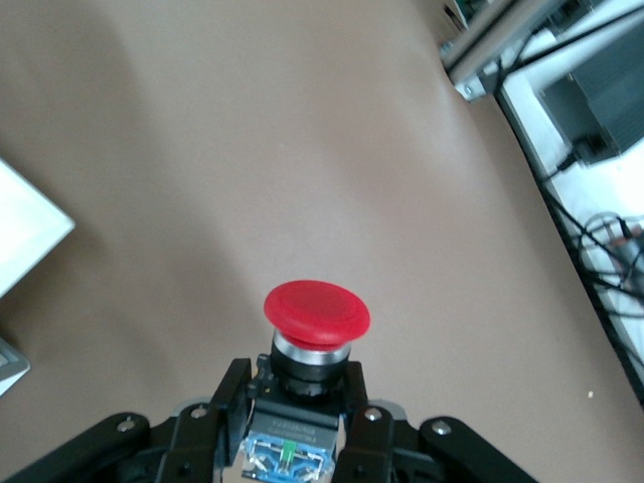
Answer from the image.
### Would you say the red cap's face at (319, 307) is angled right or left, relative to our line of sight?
right

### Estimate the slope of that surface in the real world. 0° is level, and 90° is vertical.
60°

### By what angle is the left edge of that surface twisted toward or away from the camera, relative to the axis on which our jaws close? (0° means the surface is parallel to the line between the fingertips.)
8° toward

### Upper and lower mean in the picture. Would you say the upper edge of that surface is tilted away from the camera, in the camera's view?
yes

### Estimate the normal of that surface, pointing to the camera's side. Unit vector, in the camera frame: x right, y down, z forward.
(0.12, -0.90, -0.42)

